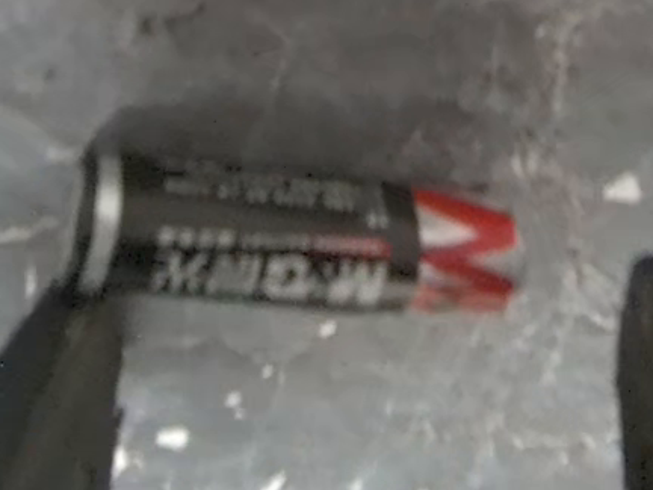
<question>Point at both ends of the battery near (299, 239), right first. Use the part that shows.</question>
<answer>(520, 265) and (74, 213)</answer>
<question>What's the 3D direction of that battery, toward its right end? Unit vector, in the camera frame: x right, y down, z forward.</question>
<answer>(0.94, 0.10, 0.33)</answer>
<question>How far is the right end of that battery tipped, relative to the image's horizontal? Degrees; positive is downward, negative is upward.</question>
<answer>7</answer>
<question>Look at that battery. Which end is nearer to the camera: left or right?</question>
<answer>the left end</answer>
